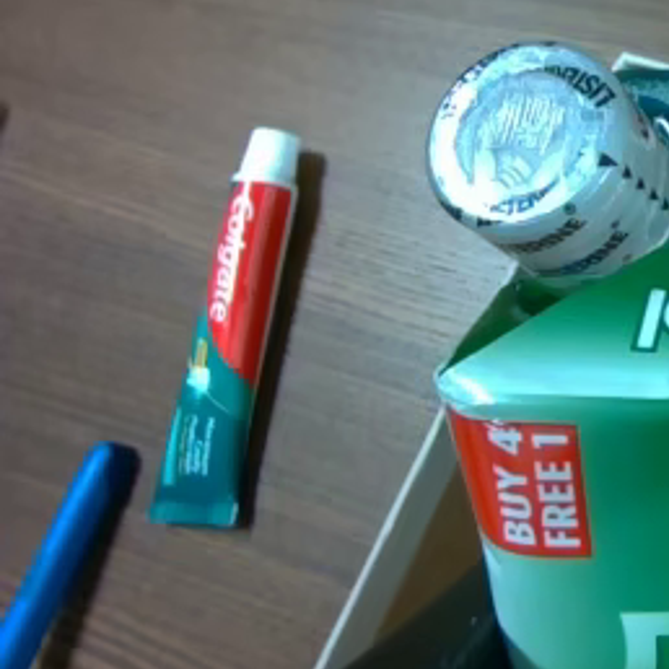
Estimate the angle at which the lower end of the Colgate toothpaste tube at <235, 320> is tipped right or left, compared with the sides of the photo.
13° left
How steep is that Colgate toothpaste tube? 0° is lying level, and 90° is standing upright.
4°
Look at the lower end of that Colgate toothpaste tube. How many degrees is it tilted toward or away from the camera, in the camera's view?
5° toward
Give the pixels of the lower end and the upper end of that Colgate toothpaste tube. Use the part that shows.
<190, 524> and <277, 131>
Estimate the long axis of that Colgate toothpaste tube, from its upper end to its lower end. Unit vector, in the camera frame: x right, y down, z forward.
x=-0.14, y=0.99, z=-0.08
